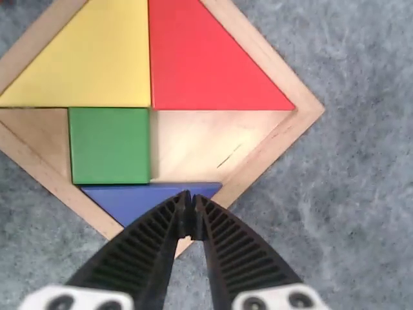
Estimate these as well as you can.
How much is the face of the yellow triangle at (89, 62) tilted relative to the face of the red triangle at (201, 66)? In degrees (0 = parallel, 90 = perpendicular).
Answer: 0 degrees
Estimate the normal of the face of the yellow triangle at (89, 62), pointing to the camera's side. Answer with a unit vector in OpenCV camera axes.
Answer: x=0.07, y=0.15, z=-0.99
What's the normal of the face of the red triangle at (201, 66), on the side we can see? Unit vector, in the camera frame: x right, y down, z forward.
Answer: x=0.06, y=0.15, z=-0.99
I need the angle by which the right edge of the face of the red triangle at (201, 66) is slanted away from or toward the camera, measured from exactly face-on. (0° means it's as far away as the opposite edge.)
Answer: 3 degrees away from the camera
